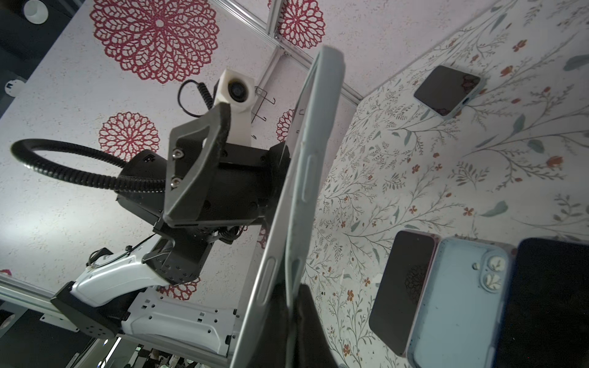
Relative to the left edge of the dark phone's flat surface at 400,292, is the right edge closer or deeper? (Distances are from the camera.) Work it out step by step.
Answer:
Normal (right, down, forward): [-0.87, -0.44, -0.24]
Result: closer
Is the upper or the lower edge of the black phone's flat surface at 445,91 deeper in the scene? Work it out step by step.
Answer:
Normal (right, down, forward): [-0.87, -0.44, -0.23]
Result: upper
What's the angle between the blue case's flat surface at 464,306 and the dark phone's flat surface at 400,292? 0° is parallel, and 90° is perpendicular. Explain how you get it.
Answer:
Normal (right, down, forward): [-0.86, -0.45, -0.23]
Other normal: [-0.87, -0.44, -0.24]
Result: 1°
